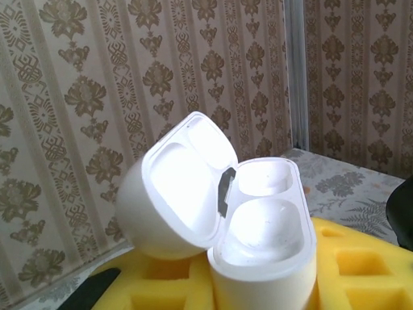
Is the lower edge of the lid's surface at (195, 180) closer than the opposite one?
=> Yes.
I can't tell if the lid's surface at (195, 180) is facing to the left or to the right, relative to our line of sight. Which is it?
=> To the right.
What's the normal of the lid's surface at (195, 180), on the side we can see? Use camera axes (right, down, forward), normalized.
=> (0.73, -0.57, -0.37)
